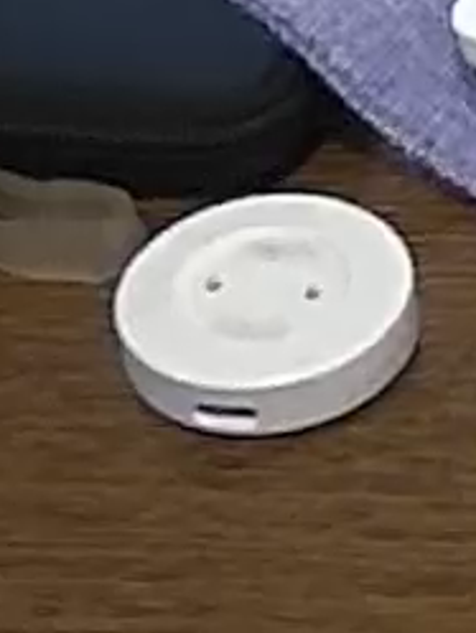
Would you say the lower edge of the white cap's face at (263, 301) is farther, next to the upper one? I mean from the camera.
no
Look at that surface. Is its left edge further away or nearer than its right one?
further away
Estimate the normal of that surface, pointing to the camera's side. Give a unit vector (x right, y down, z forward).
(-0.16, -0.73, -0.66)
